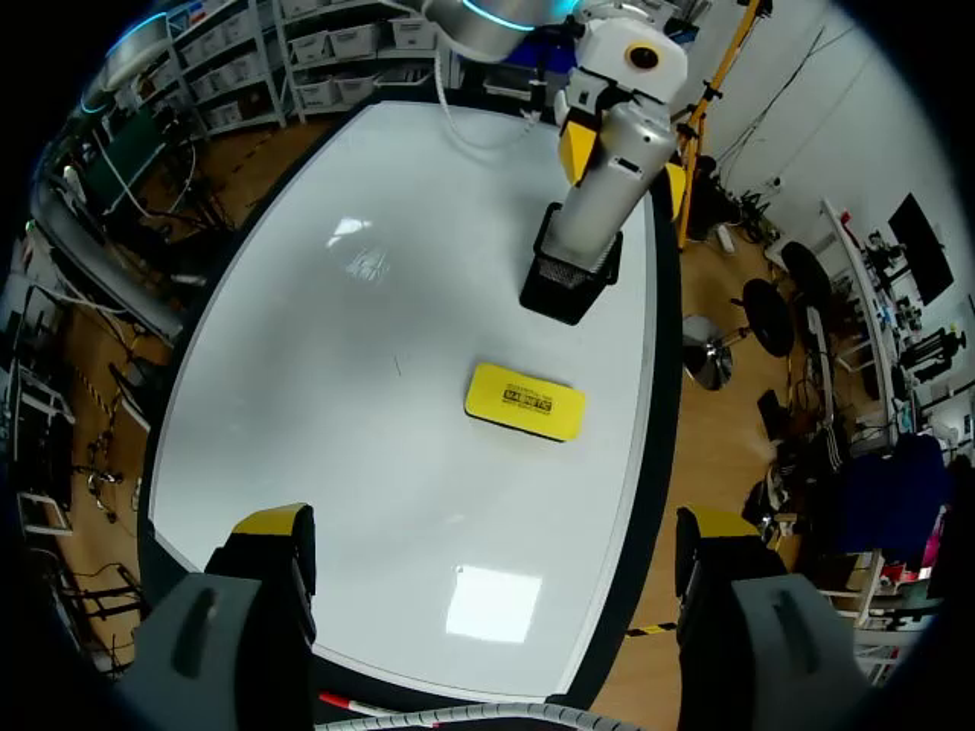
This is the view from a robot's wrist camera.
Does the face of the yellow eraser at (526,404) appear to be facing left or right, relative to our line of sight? Right.
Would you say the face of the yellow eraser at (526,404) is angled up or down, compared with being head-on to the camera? Up.
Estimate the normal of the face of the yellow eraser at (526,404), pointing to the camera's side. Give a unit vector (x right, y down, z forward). [0.08, -0.30, -0.95]
